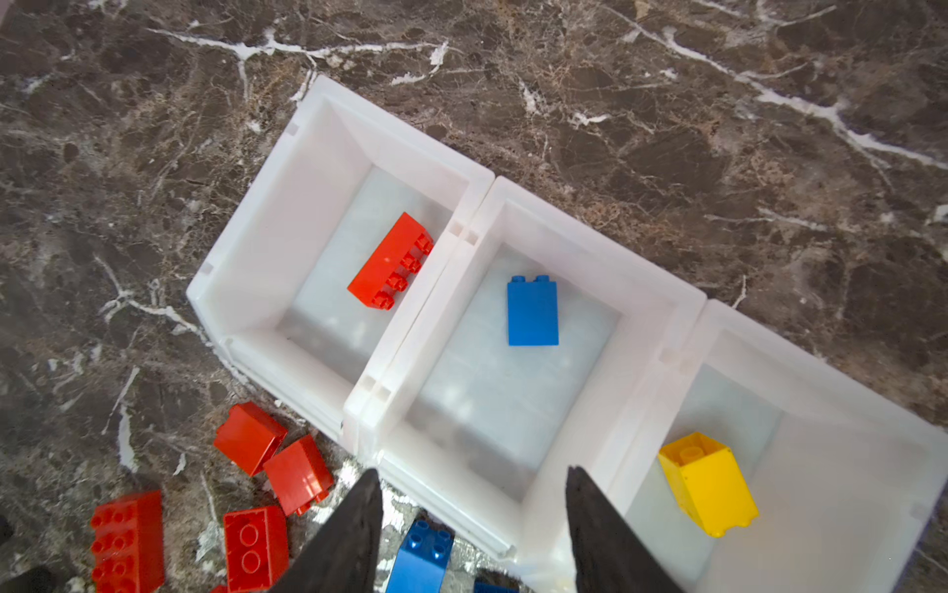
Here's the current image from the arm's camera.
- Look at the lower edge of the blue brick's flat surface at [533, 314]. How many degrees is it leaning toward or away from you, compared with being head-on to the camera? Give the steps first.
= Normal (right, down, forward): (-0.06, -0.11, -0.99)
Result: Toward me by 4°.
